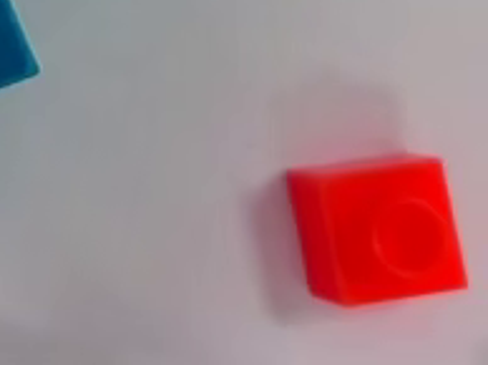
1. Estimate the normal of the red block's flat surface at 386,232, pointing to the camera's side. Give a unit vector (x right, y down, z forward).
[0.30, 0.05, -0.95]
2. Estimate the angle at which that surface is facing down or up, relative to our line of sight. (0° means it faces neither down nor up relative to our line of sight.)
4 degrees down
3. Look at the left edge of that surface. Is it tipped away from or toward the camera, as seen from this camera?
toward
